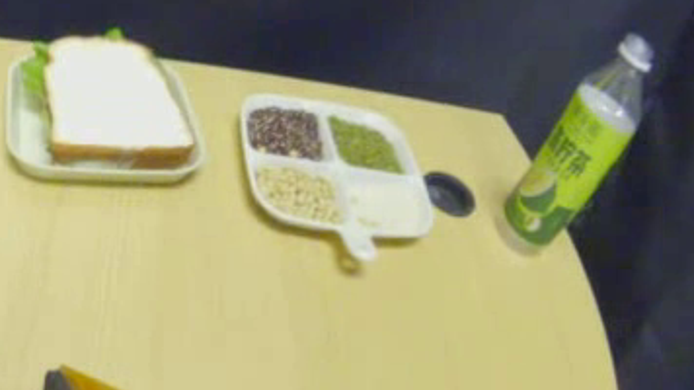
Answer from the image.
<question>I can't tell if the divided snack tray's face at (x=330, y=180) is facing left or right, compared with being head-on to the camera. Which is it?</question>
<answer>Right</answer>
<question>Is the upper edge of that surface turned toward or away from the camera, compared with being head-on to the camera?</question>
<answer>Away</answer>
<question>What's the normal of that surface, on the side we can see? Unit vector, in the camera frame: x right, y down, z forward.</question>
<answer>x=0.38, y=-0.66, z=-0.65</answer>
